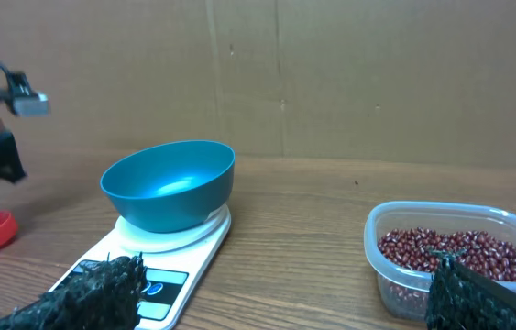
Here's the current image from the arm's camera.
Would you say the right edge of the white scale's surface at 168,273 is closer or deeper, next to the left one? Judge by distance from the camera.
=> closer
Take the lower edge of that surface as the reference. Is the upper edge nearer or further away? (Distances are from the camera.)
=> further away
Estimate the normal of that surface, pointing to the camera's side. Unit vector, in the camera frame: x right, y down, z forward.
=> (-0.11, -0.86, -0.50)
